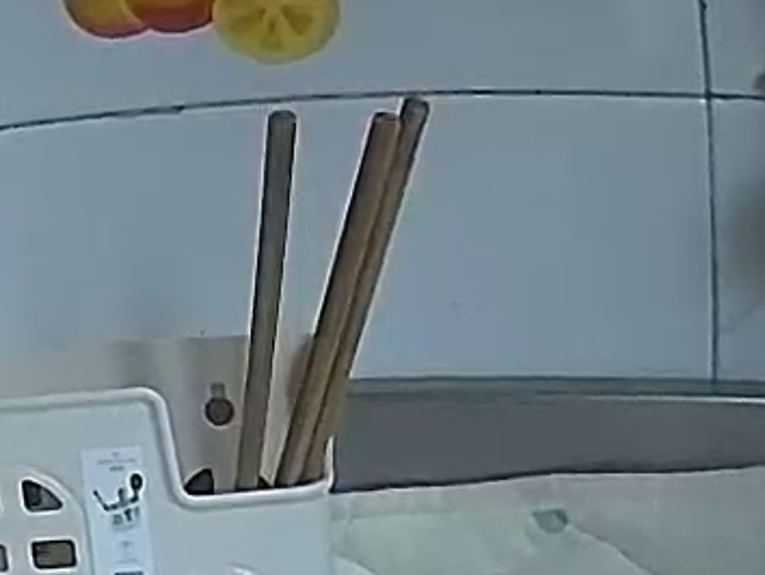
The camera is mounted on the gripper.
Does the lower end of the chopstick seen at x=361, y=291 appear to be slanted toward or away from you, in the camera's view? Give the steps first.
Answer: Ends: lower x=299, y=487; upper x=419, y=95
Axis, upper to lower (right, down, forward): [-0.27, 0.82, 0.50]
Result: Away.
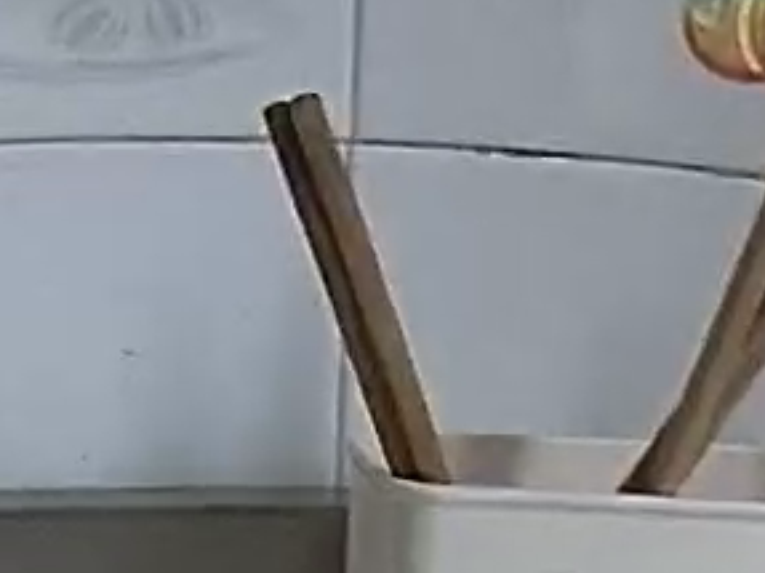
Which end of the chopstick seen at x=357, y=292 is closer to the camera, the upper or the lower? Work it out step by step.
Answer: Ends: upper x=286, y=98; lower x=426, y=488
Axis, lower to upper (right, down, forward): [-0.30, -0.91, -0.30]
Result: Upper.
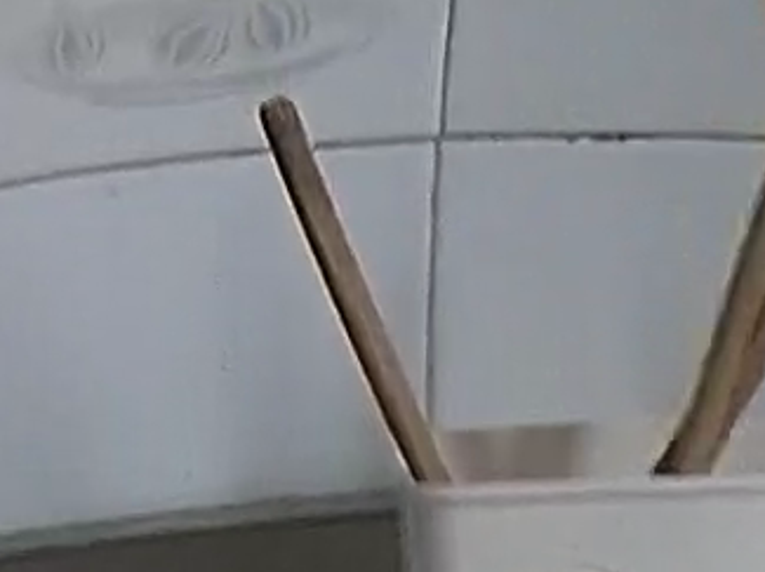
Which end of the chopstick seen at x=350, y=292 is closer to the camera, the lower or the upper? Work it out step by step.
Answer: Ends: upper x=271, y=96; lower x=436, y=487
Axis, lower to upper (right, down, forward): [-0.40, -0.88, -0.26]
Result: Upper.
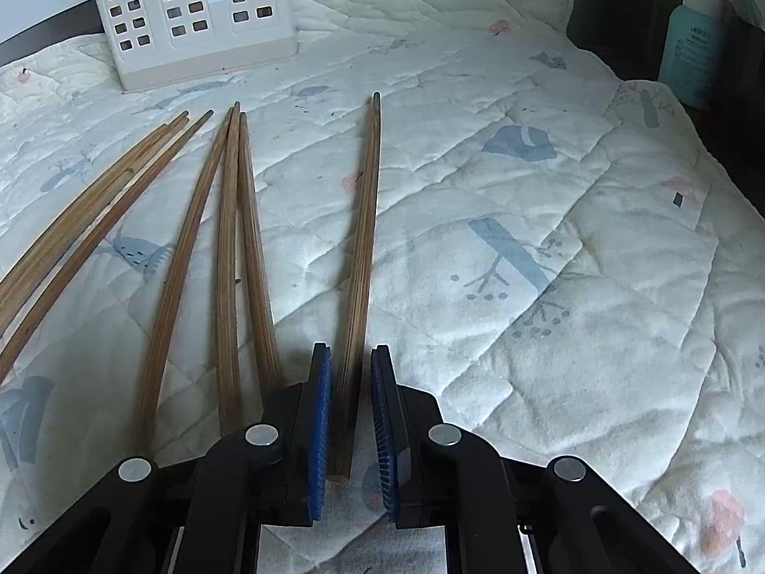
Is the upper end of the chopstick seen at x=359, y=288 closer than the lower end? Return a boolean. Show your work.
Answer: Ends: upper x=378, y=93; lower x=337, y=482
Axis, lower to upper (right, down, forward): [0.04, -0.77, 0.63]
Result: False
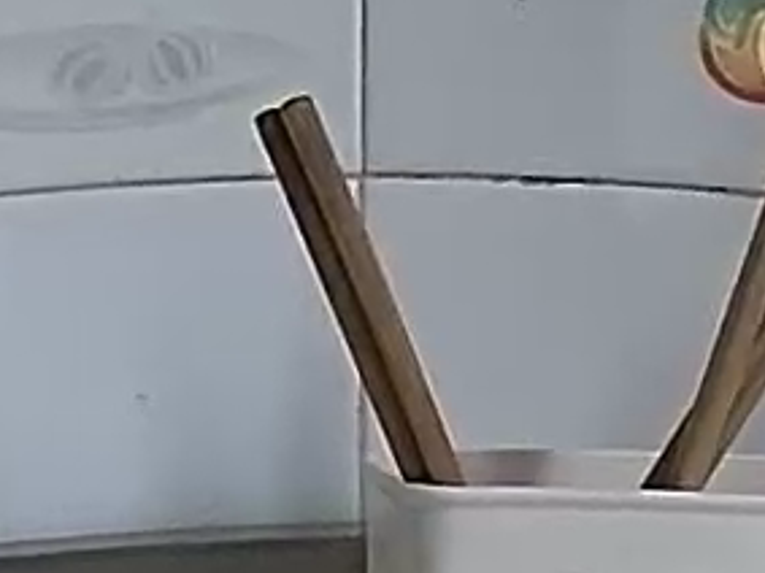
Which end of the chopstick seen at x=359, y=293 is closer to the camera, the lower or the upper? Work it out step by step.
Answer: Ends: upper x=278, y=101; lower x=436, y=489
Axis, lower to upper (right, down, forward): [-0.34, -0.91, -0.24]
Result: Upper.
